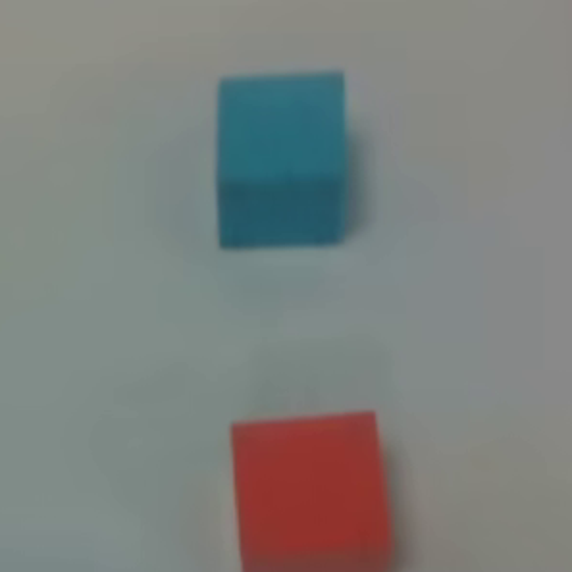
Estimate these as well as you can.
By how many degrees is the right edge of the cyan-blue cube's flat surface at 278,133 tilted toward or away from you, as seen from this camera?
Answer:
1 degree away from me
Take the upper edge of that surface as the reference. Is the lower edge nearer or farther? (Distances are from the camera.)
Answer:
Nearer
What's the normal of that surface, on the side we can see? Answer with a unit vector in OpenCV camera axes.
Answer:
[0.03, -0.53, -0.85]
